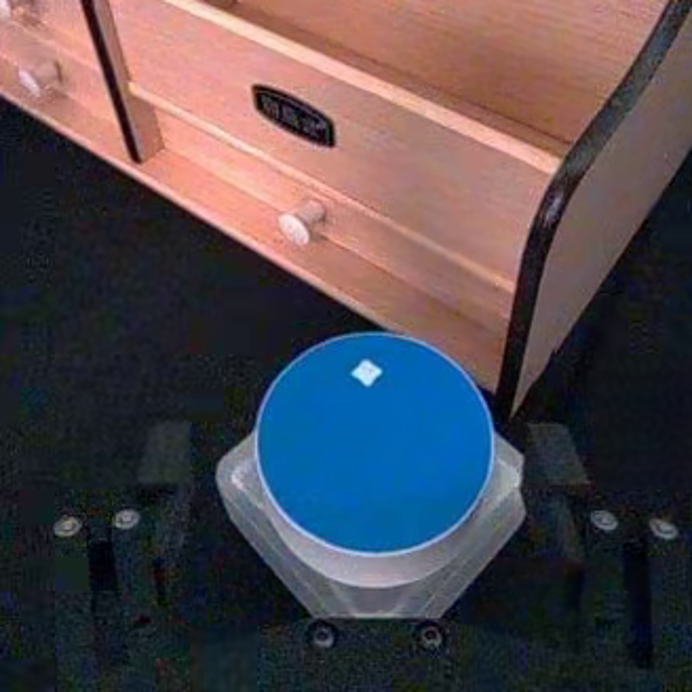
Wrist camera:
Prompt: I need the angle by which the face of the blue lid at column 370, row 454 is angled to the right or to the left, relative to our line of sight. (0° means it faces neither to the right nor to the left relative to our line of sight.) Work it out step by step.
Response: Normal (right, down, forward): x=-0.06, y=-0.52, z=-0.85
Result: 2° left

